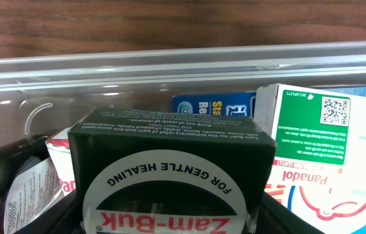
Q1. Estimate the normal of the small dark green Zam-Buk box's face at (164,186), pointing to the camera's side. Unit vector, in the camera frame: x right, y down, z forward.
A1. [0.07, 0.31, -0.95]

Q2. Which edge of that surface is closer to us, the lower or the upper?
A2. upper

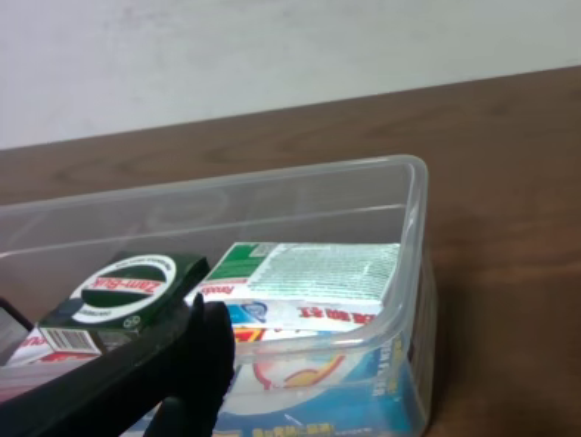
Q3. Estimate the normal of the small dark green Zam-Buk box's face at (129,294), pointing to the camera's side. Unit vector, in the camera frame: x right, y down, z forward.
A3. [-0.23, -0.74, -0.63]

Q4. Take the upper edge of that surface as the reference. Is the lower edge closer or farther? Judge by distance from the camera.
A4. closer

